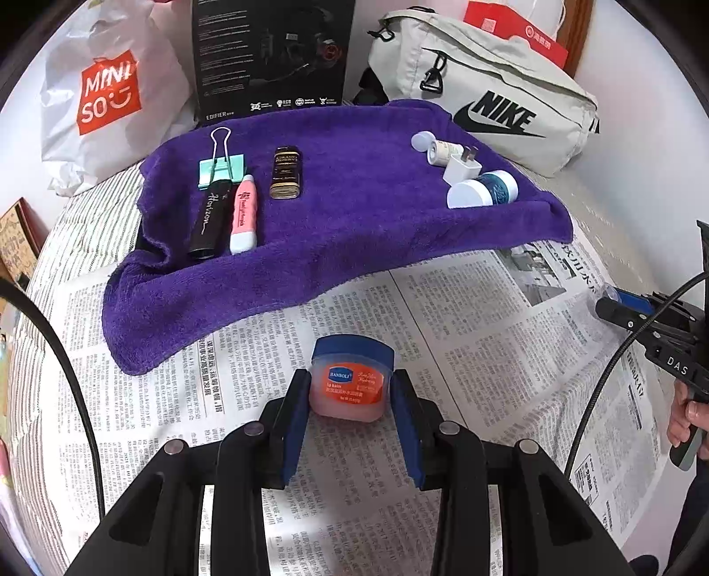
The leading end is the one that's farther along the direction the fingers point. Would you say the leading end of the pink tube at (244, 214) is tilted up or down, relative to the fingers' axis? Up.
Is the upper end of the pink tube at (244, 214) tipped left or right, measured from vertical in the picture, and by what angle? Right by 5°.
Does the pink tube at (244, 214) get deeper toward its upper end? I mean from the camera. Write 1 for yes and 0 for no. 1
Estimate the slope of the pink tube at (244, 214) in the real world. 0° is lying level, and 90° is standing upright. 3°.
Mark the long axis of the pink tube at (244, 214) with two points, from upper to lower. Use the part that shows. (248, 175) and (242, 254)
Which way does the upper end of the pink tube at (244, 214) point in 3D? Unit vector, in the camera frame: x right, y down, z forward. [-0.22, -0.81, 0.54]
